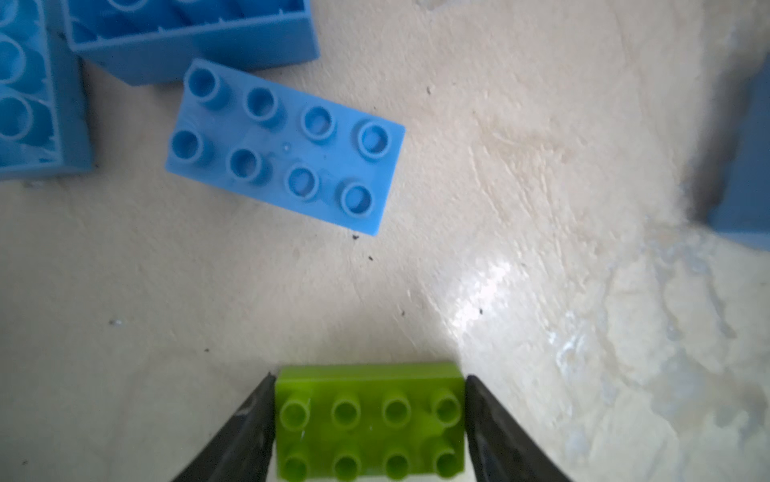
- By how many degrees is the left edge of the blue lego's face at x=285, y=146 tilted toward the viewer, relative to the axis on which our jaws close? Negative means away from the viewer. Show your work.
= Normal (right, down, forward): [0.07, 0.07, -1.00]
Line between the fingertips: [1.00, 0.00, 0.07]
Result: 0
